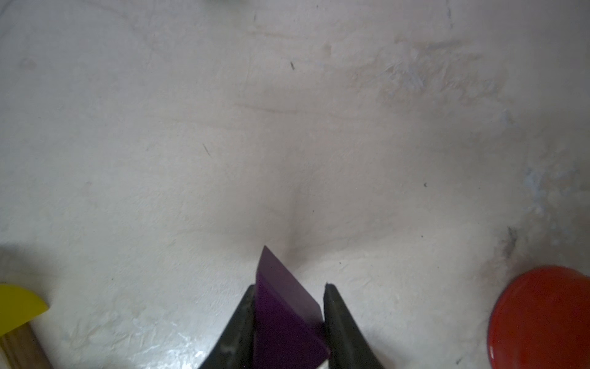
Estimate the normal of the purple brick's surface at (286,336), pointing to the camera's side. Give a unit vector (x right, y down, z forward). x=-0.01, y=0.06, z=-1.00
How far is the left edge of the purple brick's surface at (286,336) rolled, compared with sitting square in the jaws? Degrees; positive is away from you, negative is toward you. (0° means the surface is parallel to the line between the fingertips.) 1
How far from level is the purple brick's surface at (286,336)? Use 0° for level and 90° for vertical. 6 deg
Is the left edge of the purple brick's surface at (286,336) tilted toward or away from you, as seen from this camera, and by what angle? 4 deg away
